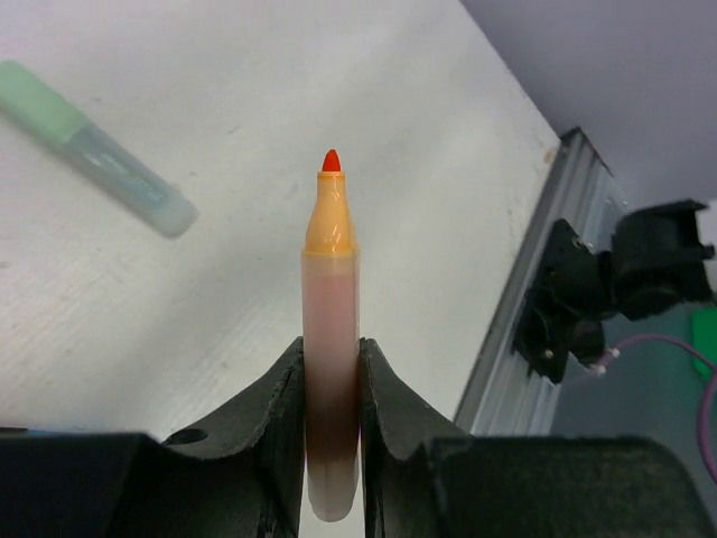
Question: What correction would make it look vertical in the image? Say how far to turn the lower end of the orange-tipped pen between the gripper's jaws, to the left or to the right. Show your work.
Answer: Ends: lower <335, 520>; upper <328, 149>
Result: Turn it to the left by 1 degree.

